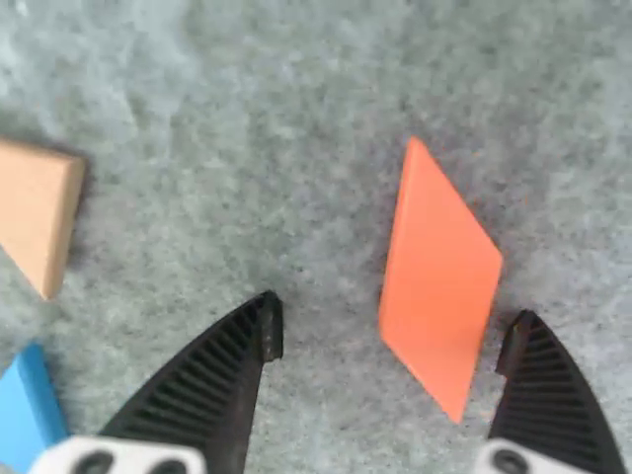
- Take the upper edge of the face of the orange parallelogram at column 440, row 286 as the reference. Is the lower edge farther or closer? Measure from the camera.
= farther
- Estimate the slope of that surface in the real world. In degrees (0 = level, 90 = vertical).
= 3 degrees
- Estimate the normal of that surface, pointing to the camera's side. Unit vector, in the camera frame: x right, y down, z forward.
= x=0.01, y=0.35, z=-0.94
